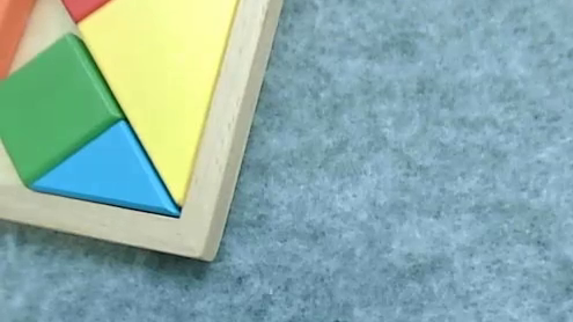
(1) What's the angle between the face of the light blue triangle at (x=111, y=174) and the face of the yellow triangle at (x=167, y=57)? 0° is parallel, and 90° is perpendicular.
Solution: 1°.
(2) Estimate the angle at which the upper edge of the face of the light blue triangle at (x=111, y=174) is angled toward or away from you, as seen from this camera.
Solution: Away by 19°.
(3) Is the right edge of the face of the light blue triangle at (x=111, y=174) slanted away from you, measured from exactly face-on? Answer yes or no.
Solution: No.
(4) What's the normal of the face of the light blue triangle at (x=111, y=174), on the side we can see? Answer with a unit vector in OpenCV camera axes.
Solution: x=-0.32, y=-0.30, z=-0.90
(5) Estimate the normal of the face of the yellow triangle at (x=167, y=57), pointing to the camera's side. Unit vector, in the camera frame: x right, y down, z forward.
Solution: x=-0.30, y=-0.31, z=-0.90
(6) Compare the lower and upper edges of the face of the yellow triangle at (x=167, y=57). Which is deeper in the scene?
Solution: Upper.
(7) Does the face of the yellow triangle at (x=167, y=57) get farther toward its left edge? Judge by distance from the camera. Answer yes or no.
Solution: Yes.
